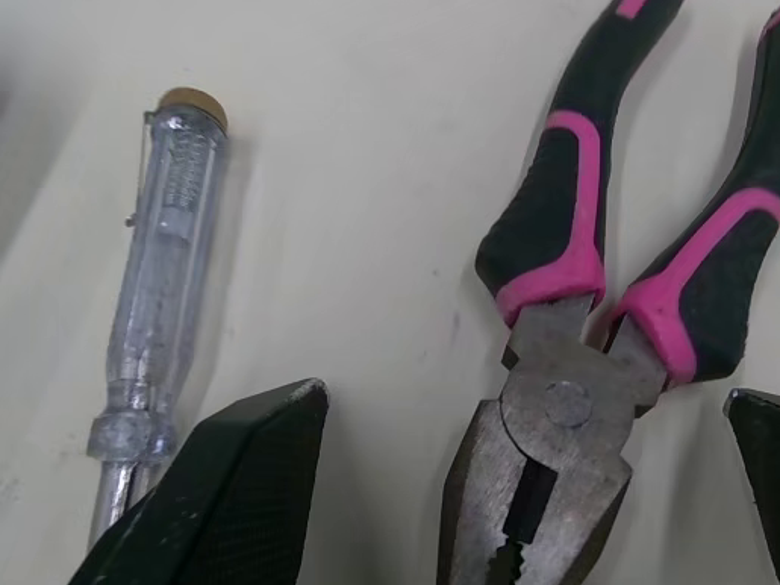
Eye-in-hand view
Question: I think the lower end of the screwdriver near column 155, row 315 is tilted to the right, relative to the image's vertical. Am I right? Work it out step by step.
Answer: Ends: lower column 112, row 545; upper column 200, row 91
Result: no

